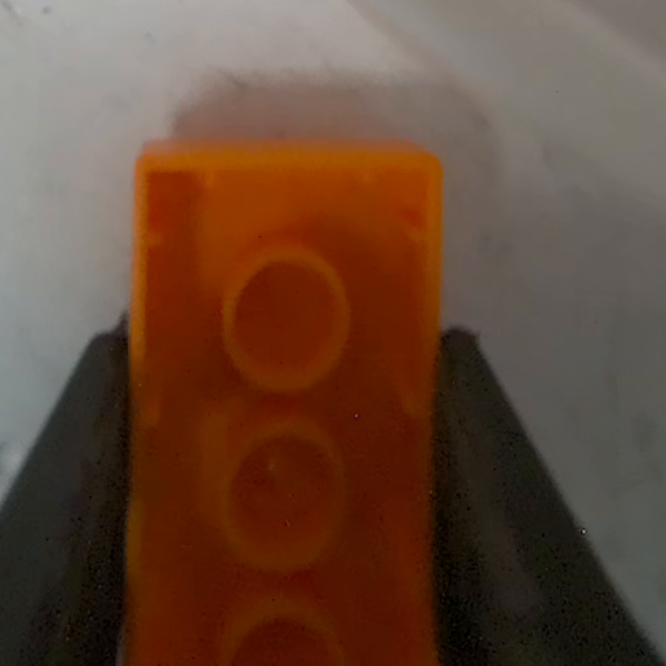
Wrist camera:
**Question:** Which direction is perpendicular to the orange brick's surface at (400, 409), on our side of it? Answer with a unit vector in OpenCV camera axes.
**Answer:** [0.10, 0.27, -0.96]

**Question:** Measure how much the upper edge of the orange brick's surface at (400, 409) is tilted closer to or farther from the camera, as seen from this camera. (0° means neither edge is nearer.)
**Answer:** Closer by 20 degrees

